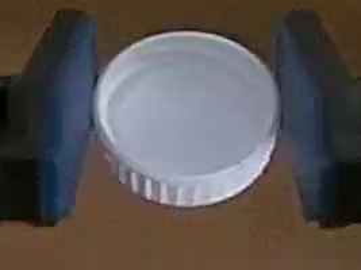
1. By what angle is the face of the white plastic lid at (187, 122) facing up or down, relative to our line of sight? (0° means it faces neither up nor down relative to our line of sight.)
25° up.
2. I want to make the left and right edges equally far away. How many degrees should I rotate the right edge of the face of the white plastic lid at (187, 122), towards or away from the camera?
Turn it 1° towards the camera.
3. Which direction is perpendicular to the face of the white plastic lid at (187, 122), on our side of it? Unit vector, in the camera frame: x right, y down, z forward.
x=0.01, y=-0.41, z=-0.91
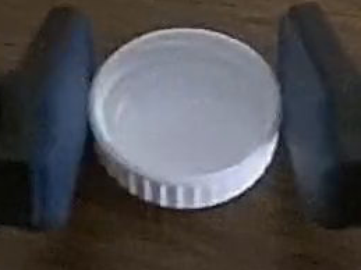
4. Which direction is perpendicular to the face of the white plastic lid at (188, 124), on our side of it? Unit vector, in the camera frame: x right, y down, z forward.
x=0.03, y=0.18, z=-0.98
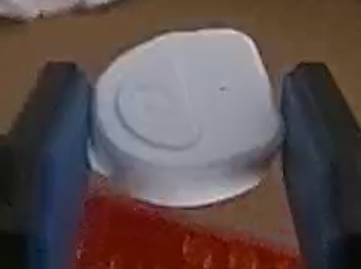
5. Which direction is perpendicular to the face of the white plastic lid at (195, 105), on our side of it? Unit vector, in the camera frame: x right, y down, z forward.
x=0.03, y=-0.71, z=-0.71
